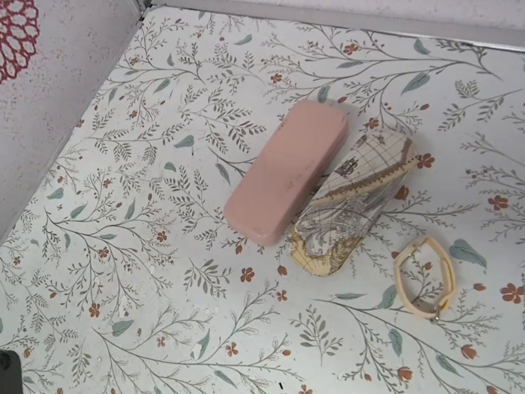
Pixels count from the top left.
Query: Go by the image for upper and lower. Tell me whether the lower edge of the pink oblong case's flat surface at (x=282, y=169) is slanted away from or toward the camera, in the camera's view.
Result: Toward.
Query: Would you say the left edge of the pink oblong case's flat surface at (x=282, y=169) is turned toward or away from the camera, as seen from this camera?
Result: Away.
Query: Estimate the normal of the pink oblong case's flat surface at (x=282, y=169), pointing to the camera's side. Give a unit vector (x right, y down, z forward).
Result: x=-0.24, y=-0.48, z=-0.84
